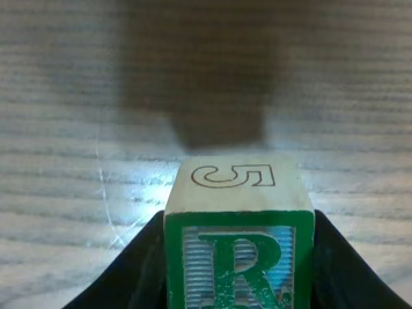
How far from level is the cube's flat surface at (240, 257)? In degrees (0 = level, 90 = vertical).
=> 5°.
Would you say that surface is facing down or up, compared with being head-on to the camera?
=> Down.
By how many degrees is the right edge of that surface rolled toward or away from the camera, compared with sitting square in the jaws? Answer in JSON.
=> {"direction": "away", "degrees": 2}
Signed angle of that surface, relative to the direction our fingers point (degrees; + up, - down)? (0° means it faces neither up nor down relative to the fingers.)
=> 19
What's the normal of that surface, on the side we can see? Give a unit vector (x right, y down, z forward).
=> (-0.04, 0.26, -0.96)
